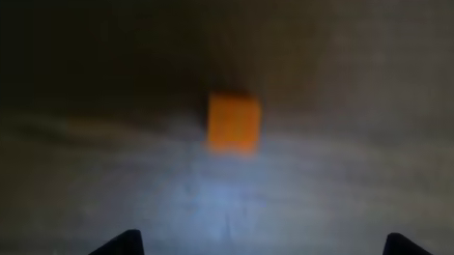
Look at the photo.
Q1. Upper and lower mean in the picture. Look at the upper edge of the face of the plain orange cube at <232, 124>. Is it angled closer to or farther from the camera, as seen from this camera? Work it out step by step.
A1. Normal (right, down, forward): [0.04, 0.16, -0.99]
Result: closer to the camera

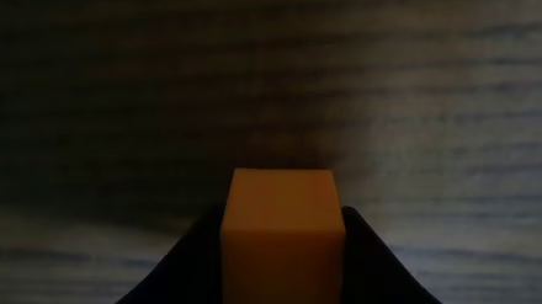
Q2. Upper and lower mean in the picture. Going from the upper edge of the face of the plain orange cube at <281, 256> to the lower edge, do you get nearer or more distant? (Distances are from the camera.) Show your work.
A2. Normal (right, down, forward): [0.01, 0.30, -0.95]
Result: more distant

